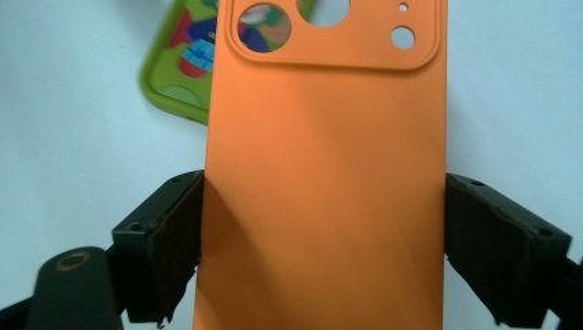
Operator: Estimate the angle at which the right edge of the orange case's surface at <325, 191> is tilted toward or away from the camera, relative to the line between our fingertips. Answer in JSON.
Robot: {"direction": "toward", "degrees": 2}
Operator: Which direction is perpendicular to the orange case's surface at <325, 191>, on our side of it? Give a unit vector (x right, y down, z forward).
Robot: (-0.02, -0.04, -1.00)
